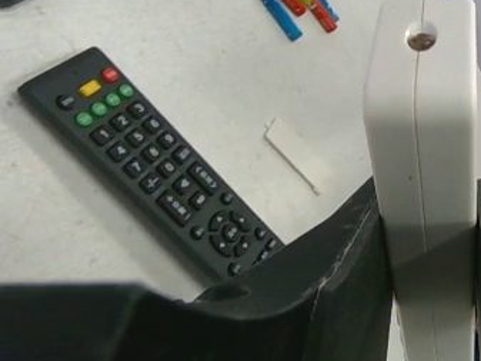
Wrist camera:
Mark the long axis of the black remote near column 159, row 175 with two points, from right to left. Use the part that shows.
column 257, row 271 and column 50, row 66
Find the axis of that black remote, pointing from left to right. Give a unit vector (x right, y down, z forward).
[0.66, 0.73, 0.18]
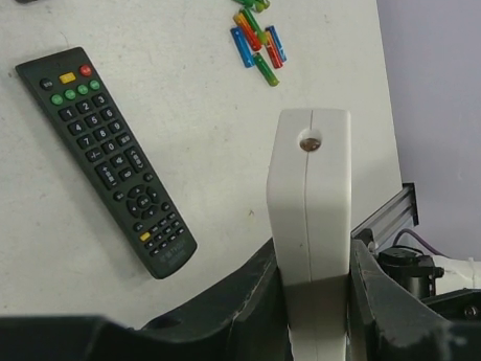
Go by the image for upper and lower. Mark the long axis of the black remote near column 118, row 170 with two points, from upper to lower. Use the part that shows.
column 47, row 55 and column 179, row 268
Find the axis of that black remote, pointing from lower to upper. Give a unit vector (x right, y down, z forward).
[-0.41, -0.86, -0.29]
